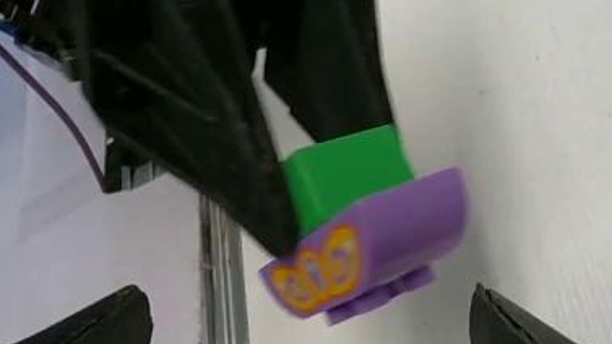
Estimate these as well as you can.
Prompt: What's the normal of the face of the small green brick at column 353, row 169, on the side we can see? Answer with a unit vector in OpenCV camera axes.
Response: x=0.39, y=-0.38, z=-0.84

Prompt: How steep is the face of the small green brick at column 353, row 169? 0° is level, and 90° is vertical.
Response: 60 degrees

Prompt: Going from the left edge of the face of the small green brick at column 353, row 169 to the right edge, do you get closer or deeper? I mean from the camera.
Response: deeper

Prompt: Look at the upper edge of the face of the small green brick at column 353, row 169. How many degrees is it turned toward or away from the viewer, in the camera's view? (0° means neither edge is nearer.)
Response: away from the viewer by 25 degrees

